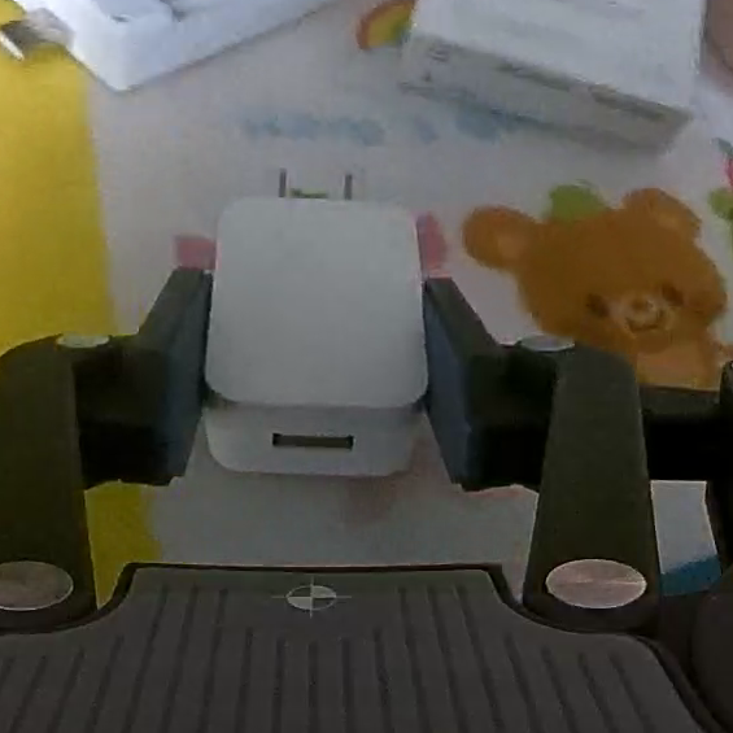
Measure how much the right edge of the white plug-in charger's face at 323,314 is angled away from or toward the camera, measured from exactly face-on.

2° away

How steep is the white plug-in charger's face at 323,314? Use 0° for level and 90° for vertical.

9°

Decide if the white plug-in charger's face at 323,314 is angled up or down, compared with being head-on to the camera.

Up

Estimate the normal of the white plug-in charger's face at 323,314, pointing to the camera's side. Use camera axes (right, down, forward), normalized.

(0.06, -0.52, -0.85)

